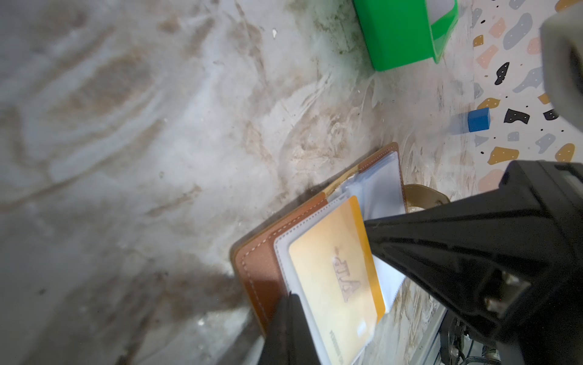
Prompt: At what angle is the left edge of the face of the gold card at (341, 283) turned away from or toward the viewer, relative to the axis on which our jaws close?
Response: 33° toward

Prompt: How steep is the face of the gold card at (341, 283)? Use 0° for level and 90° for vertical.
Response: 7°

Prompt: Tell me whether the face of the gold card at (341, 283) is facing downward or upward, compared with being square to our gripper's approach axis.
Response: Up

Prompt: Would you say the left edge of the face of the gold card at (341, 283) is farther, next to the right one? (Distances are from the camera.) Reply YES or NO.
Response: NO

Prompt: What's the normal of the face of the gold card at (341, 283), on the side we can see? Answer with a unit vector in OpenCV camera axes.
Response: (0.57, -0.01, -0.82)

